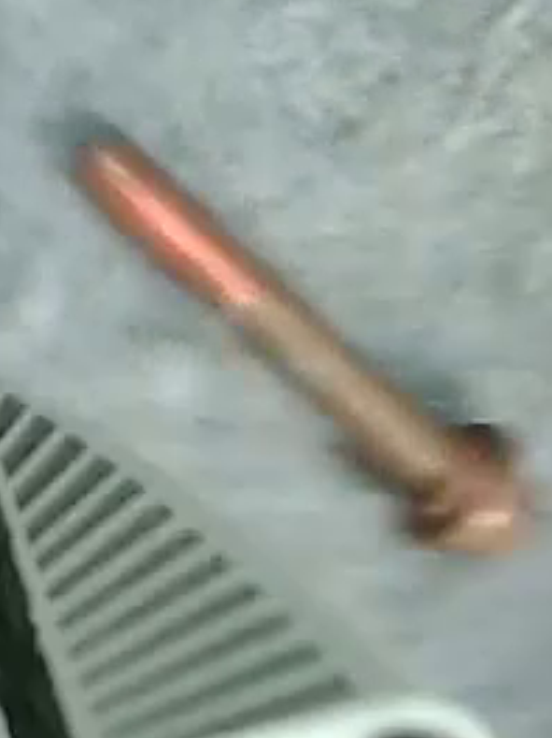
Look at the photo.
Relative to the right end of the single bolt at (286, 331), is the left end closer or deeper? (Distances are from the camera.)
closer

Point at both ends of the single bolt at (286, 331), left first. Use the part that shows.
(81, 141) and (514, 542)

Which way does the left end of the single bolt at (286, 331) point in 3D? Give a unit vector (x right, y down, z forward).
[-0.68, -0.63, -0.37]

